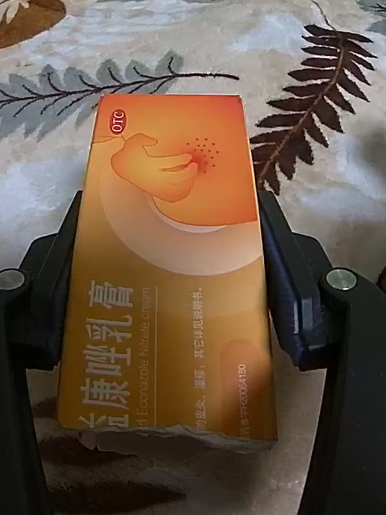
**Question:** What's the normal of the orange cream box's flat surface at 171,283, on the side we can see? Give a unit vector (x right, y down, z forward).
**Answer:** (0.10, -0.41, -0.91)

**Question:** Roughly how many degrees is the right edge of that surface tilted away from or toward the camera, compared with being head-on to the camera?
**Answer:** 3° away from the camera.

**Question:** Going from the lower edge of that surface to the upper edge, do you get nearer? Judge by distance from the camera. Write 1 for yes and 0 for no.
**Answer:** 0

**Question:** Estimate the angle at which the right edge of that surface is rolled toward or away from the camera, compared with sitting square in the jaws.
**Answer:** 3° away from the camera.

